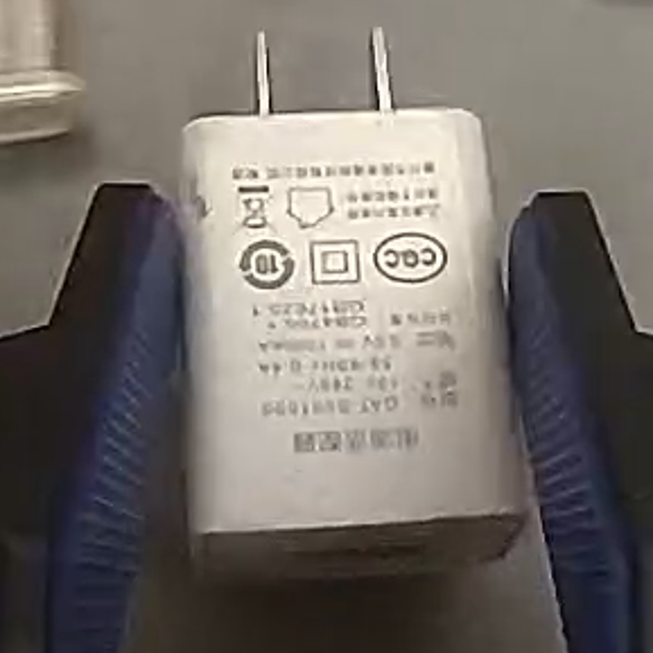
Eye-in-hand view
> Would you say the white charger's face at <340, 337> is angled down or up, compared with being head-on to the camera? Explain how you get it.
Normal (right, down, forward): x=0.03, y=-0.31, z=-0.95
Result: up
